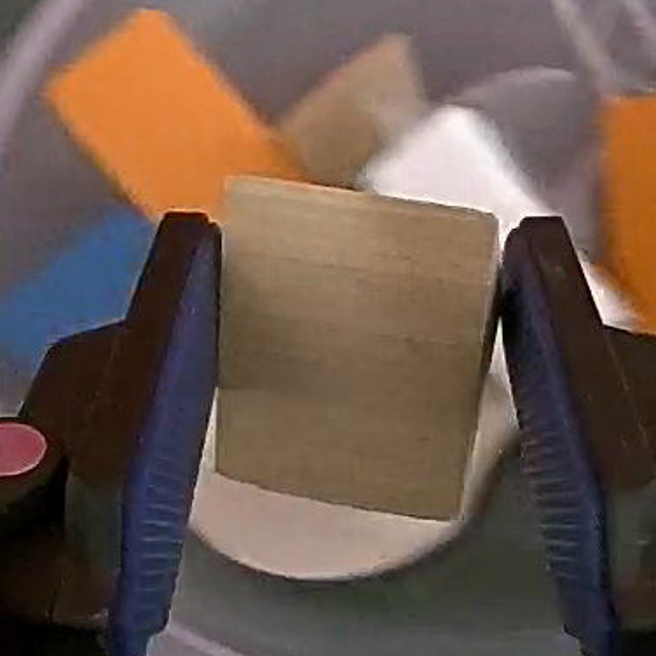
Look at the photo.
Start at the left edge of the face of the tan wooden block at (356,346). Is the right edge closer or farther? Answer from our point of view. Closer.
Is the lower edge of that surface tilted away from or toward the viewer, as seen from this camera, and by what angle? Away by 25 degrees.
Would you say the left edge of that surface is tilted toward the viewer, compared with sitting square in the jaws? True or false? False.
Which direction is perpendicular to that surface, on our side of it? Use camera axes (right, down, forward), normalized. [-0.27, 0.40, -0.88]
